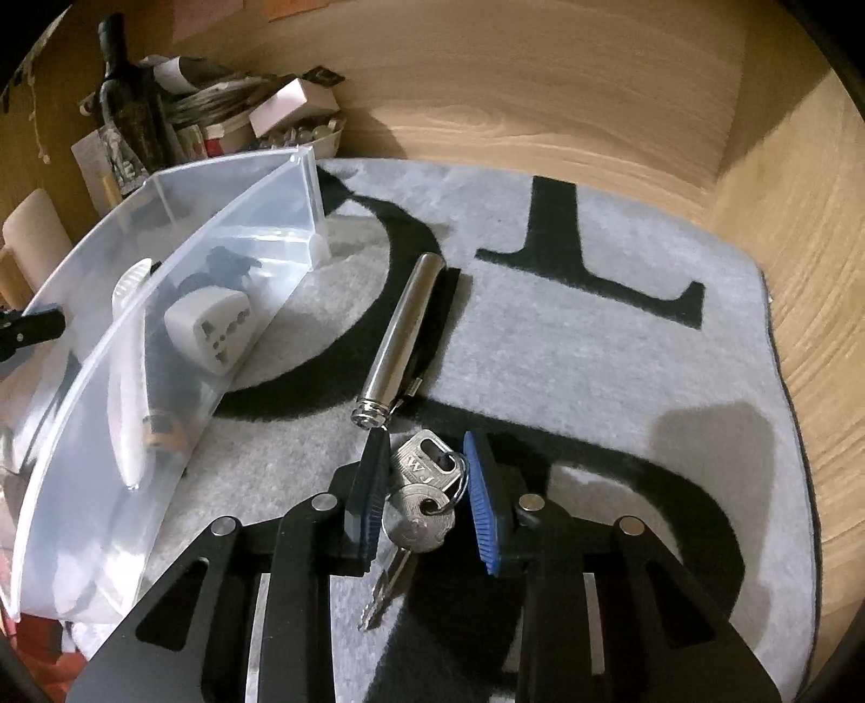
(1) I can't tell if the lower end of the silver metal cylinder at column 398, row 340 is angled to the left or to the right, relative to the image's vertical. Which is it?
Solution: left
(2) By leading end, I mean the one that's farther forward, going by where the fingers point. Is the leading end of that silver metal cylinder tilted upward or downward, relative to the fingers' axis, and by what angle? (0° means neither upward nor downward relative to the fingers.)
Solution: 42 degrees up
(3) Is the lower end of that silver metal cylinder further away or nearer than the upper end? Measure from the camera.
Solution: nearer
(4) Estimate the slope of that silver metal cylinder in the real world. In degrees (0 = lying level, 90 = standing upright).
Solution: 3 degrees
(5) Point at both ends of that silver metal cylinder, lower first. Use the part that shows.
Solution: column 366, row 429 and column 433, row 253
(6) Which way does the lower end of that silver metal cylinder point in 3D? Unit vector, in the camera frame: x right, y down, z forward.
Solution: [-0.25, 0.80, -0.55]
